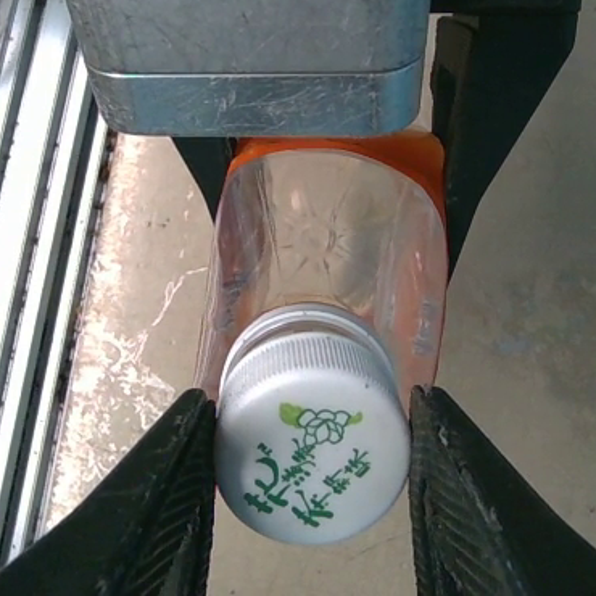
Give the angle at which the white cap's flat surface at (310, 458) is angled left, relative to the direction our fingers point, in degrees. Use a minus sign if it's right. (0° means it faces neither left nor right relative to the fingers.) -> 0
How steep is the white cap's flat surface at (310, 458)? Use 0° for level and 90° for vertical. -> 21°
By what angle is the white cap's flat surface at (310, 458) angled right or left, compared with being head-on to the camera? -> 0°
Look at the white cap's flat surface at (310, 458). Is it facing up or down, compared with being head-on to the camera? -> Down
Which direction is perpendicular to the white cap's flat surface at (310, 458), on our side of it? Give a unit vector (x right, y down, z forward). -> (-0.02, 0.34, -0.94)
